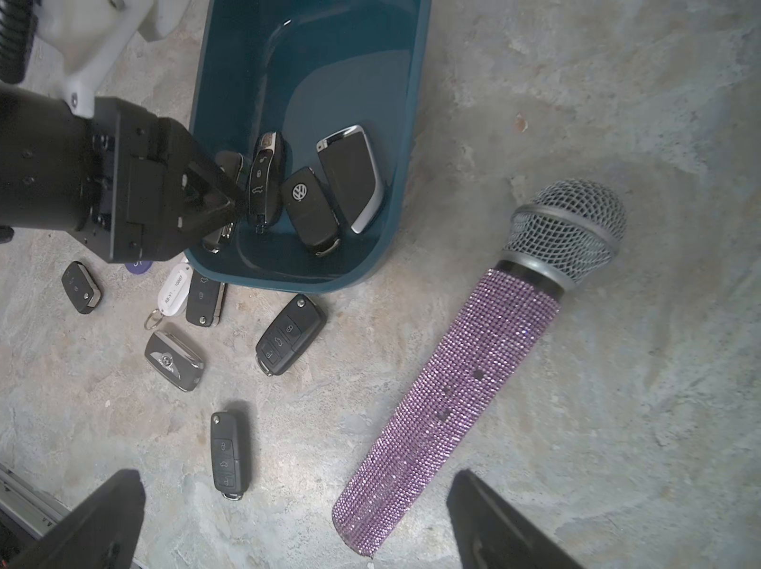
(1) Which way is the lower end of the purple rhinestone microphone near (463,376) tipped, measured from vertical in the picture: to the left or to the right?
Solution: Left
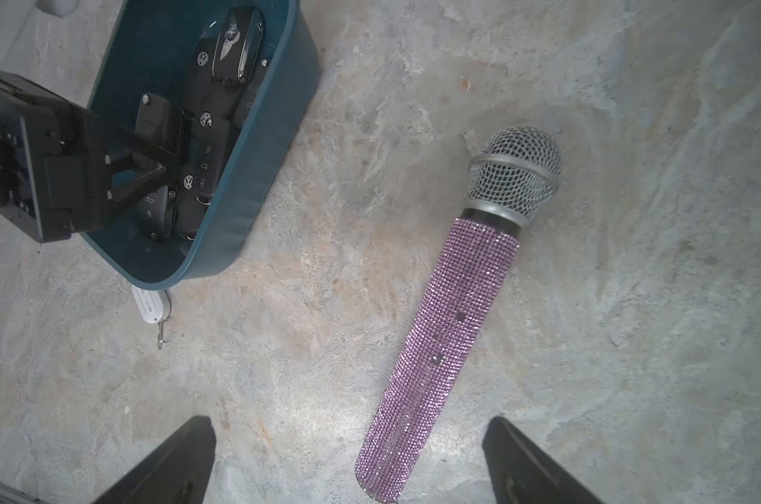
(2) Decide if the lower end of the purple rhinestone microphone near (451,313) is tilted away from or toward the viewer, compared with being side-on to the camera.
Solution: Away
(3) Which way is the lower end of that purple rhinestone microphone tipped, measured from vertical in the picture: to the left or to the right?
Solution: Left
